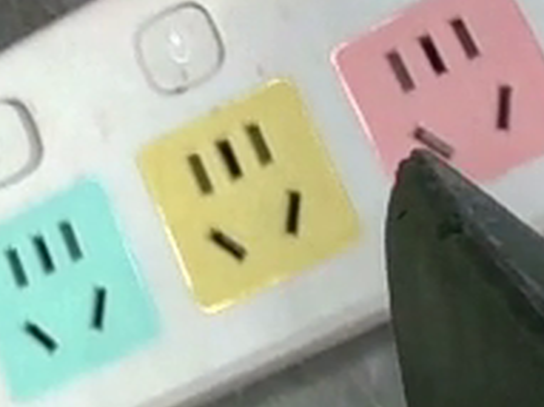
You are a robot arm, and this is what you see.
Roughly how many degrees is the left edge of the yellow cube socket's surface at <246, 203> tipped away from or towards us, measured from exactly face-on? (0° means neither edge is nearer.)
17° away
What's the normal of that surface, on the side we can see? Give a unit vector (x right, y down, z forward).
x=-0.28, y=-0.06, z=-0.96
